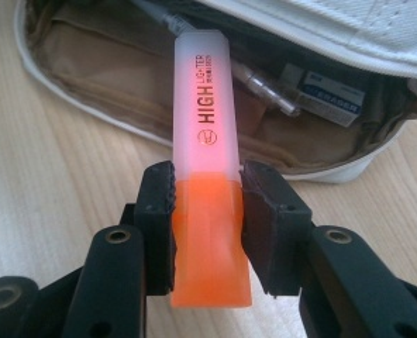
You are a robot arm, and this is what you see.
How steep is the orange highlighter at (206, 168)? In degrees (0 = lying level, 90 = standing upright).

6 degrees

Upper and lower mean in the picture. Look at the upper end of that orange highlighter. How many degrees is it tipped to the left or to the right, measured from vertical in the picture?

to the left by 1 degree

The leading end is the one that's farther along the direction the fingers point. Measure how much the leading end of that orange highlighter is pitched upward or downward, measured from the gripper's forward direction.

upward by 43 degrees

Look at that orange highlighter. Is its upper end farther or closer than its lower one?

farther

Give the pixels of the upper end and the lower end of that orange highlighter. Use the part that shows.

(204, 29) and (207, 306)

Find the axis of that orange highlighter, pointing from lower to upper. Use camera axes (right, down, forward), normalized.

(-0.01, -0.88, 0.48)

